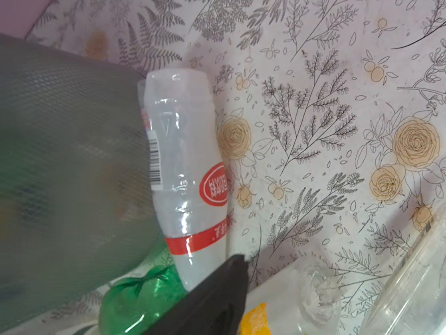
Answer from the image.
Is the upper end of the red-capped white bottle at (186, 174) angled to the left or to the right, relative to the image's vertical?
Left.
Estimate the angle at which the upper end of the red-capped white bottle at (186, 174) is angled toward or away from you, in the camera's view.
Toward by 6 deg.
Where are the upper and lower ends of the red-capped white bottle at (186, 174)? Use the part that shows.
(170, 68) and (203, 285)
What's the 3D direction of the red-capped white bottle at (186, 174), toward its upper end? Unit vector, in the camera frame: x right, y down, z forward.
(-0.17, -0.98, -0.10)
